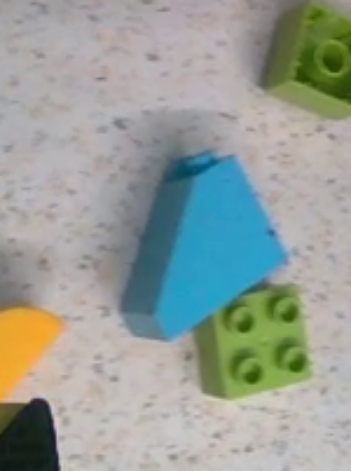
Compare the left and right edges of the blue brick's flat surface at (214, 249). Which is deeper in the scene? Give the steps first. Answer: Normal (right, down, forward): [0.36, -0.04, -0.93]
Result: the right edge
